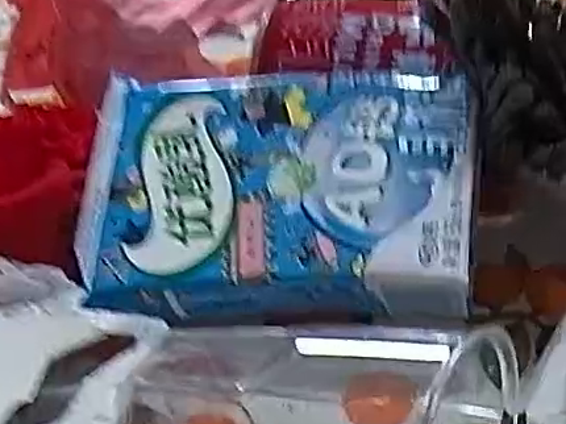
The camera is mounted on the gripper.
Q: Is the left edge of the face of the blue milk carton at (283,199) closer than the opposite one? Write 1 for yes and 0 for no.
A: 0
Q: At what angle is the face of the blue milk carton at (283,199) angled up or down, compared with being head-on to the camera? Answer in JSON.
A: {"direction": "up", "degrees": 25}
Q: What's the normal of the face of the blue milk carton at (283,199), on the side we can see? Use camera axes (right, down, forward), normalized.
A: (-0.31, -0.39, -0.87)
